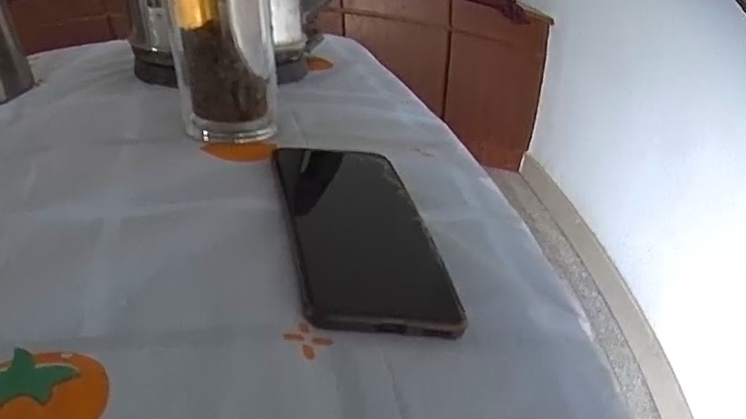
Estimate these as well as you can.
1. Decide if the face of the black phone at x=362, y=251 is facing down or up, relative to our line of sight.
Up.
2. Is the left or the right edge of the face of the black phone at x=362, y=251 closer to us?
The left edge.
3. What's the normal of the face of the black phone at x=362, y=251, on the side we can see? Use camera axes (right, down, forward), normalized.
[0.15, -0.85, -0.51]
